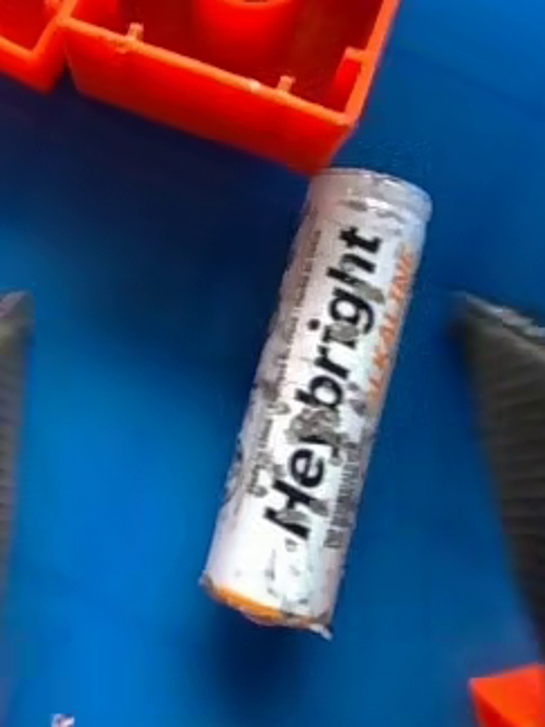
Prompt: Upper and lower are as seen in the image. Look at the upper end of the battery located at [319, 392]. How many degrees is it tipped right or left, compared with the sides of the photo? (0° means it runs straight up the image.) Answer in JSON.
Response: {"direction": "right", "degrees": 15}

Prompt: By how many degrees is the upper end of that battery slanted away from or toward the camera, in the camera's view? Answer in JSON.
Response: {"direction": "away", "degrees": 6}

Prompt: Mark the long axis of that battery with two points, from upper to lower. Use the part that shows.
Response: [377, 172] and [258, 622]

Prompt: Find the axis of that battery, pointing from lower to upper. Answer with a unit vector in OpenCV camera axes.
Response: x=0.27, y=-0.96, z=0.12

